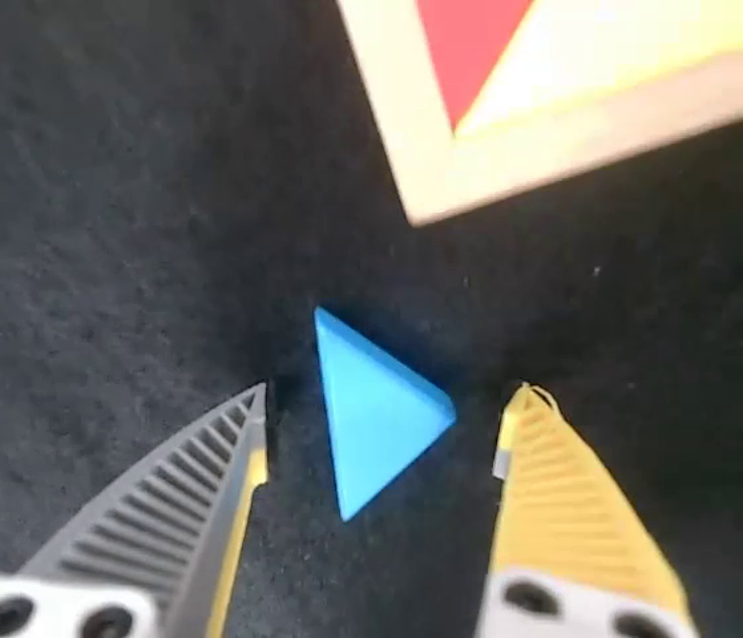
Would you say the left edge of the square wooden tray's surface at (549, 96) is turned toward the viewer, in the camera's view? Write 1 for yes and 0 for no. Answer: 1
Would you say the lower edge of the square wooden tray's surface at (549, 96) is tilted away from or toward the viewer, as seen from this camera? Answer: Away.
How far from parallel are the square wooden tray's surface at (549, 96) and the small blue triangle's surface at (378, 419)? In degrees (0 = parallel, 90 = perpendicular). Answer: 5 degrees.
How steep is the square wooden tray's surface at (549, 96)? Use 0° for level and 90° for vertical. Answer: 2 degrees.
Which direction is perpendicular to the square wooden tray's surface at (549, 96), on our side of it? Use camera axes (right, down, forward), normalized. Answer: x=0.11, y=0.50, z=-0.86
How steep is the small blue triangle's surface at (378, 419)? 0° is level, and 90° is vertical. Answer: 3 degrees.
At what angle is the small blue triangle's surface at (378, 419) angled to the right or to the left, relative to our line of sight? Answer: 7 degrees right.
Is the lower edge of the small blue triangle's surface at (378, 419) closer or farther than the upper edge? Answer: Farther.
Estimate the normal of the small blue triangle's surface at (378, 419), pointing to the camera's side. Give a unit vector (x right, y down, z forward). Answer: x=0.10, y=0.42, z=-0.90
